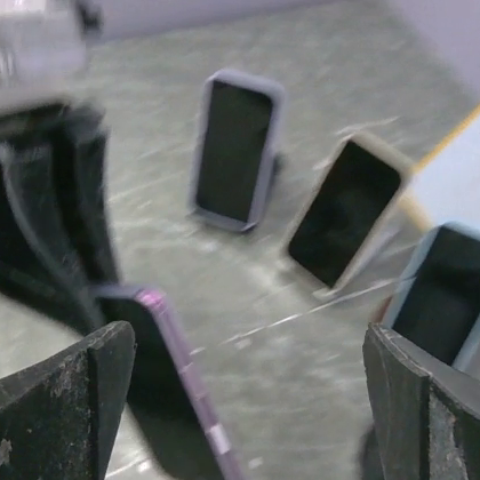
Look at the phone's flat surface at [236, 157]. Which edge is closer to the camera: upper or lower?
The upper edge
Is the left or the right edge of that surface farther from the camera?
The left edge
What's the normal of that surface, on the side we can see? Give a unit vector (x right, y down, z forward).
[-0.31, 0.48, -0.82]
